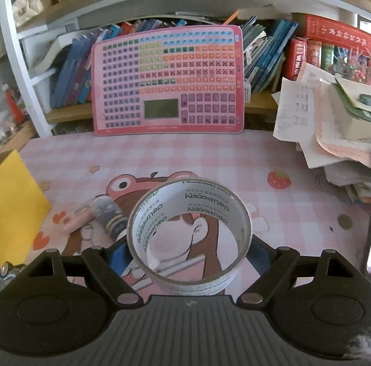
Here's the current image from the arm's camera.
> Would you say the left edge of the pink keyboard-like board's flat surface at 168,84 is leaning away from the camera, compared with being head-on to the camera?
Yes.
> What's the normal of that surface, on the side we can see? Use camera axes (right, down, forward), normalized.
x=-0.17, y=0.35, z=-0.92
